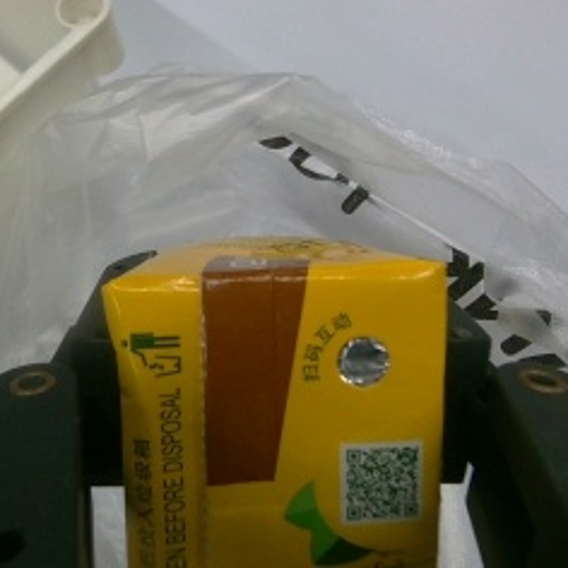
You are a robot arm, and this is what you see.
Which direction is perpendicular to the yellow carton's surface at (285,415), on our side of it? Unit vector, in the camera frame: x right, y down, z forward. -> [0.09, 0.16, -0.98]
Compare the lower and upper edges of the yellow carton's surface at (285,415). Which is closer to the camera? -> The upper edge.
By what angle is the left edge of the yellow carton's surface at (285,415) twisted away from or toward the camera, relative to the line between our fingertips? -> 1° away from the camera.
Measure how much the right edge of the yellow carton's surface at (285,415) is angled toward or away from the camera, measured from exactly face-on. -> 6° away from the camera.
